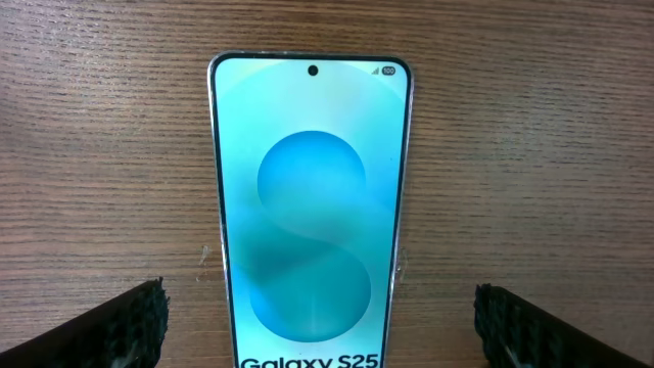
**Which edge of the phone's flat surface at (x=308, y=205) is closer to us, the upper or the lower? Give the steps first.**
Normal (right, down, forward): [0.07, 0.31, -0.95]
Result: The upper edge.

